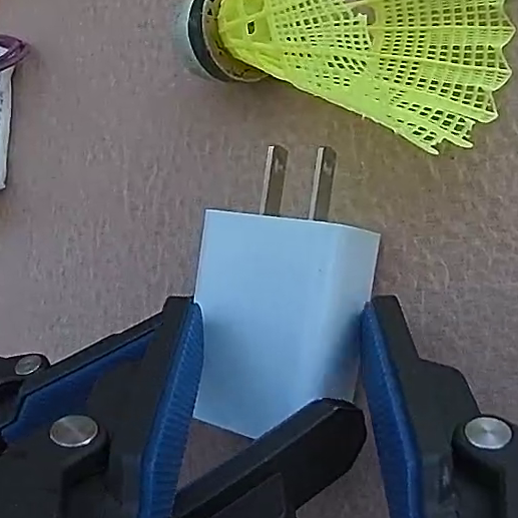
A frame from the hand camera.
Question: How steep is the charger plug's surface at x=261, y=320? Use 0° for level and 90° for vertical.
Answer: 2 degrees.

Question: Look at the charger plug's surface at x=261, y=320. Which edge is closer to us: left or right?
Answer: The right edge.

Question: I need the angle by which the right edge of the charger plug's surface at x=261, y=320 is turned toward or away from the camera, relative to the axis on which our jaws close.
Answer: Toward the camera by 28 degrees.

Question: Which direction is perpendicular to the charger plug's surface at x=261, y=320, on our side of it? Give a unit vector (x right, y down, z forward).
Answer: [-0.49, -0.07, -0.87]

